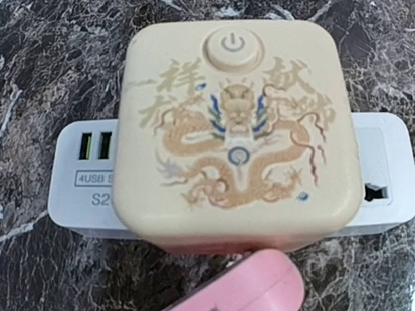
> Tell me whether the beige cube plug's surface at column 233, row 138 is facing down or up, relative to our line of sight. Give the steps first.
Normal (right, down, forward): [-0.06, -0.34, -0.94]
Result: Up.
